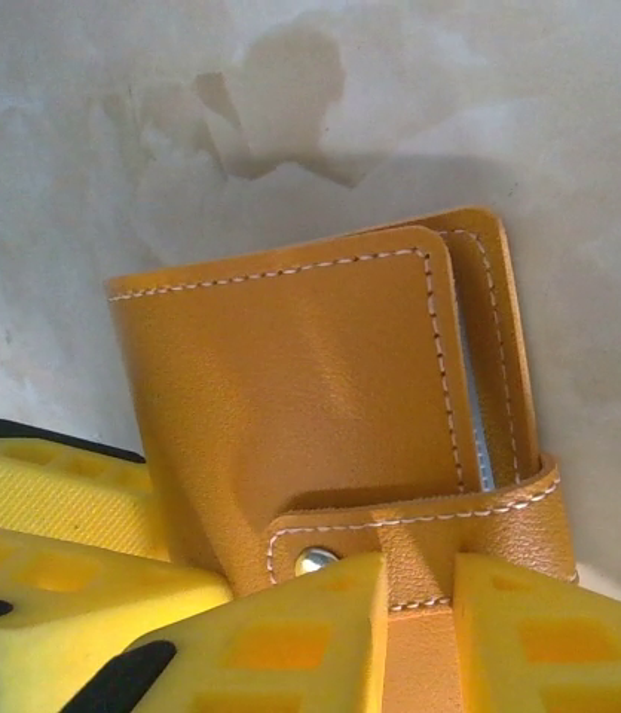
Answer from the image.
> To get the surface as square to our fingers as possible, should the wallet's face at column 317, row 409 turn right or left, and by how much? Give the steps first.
Normal (right, down, forward): x=-0.42, y=0.17, z=-0.89
Fingers: x=0.16, y=-0.43, z=0.89
Result: turn it right by 15 degrees
